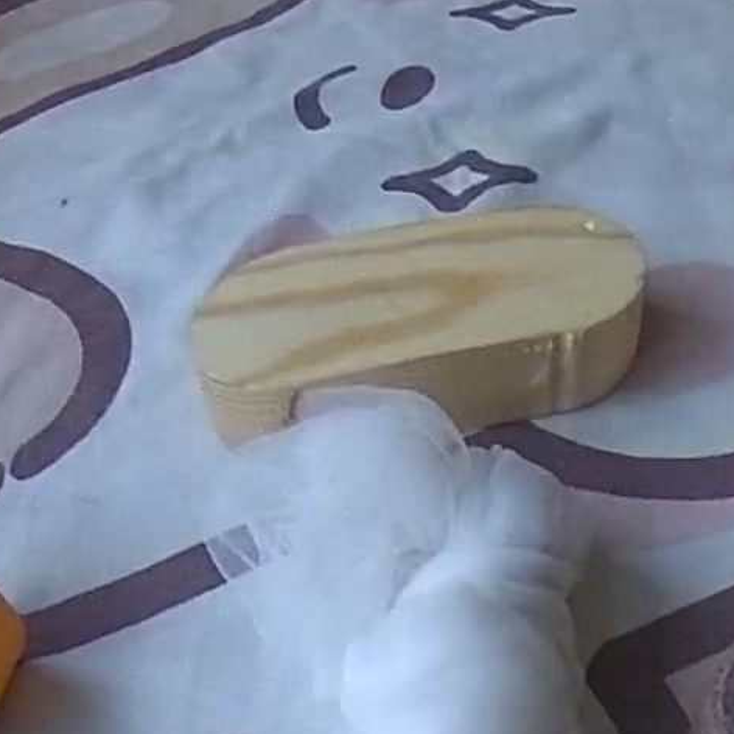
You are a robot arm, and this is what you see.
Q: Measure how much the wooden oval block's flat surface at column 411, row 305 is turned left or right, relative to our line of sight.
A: left by 8°
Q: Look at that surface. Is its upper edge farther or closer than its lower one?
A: farther
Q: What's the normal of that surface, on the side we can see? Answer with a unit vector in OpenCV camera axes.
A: [-0.14, -0.69, -0.71]
